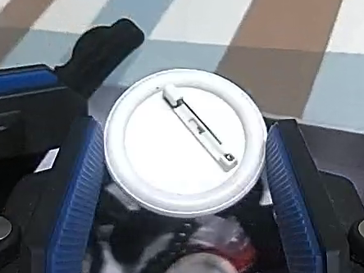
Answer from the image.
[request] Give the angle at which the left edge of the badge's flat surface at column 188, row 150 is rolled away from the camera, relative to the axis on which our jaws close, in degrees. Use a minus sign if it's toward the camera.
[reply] 1
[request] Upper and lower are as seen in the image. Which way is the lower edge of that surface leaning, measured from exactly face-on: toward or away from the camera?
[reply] Toward
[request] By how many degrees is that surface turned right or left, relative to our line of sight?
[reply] 0°
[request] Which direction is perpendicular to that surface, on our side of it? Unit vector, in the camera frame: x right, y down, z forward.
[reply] (-0.02, -0.41, -0.91)
